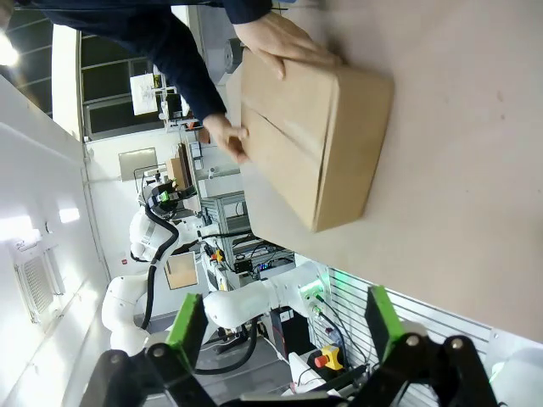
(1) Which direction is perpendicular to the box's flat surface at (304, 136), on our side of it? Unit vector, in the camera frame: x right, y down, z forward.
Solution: (-0.91, 0.21, -0.36)
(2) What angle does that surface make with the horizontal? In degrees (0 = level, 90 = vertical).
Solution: 1 degree
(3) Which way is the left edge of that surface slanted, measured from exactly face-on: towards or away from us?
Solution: away from us
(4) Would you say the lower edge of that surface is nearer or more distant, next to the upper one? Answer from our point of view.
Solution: more distant
